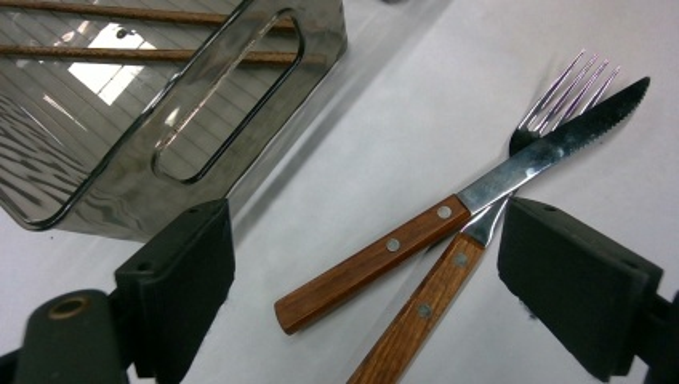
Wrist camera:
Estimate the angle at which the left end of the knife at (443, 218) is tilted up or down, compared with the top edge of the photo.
32° down
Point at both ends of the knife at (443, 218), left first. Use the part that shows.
(278, 321) and (654, 86)
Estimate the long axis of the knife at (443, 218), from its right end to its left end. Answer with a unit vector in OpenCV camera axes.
x=-0.85, y=0.52, z=-0.04
